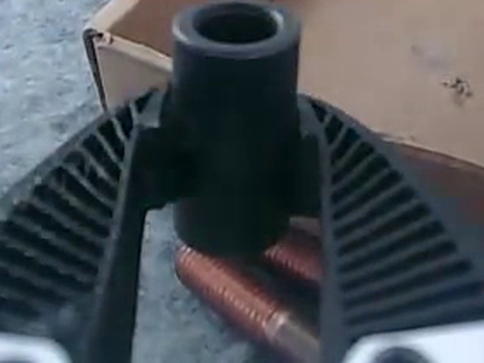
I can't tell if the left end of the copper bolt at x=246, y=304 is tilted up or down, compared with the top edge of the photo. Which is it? up
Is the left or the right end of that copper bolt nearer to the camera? the right end
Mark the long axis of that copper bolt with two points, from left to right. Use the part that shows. x=174, y=256 and x=321, y=353
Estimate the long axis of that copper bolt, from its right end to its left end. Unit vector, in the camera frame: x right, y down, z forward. x=-0.71, y=-0.36, z=0.60
